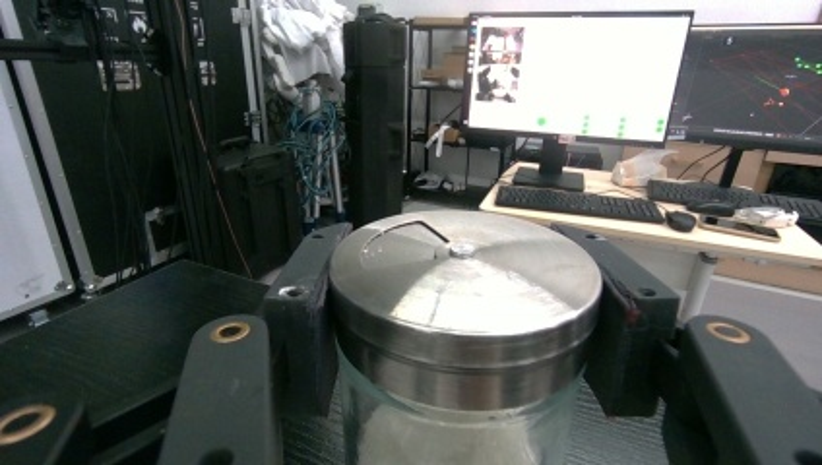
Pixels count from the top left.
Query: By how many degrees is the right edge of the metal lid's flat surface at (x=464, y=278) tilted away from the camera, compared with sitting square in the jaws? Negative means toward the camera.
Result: 0
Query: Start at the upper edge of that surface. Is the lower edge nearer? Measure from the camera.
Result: Yep
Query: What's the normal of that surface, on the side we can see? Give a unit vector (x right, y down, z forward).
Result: (0.01, -0.88, -0.47)
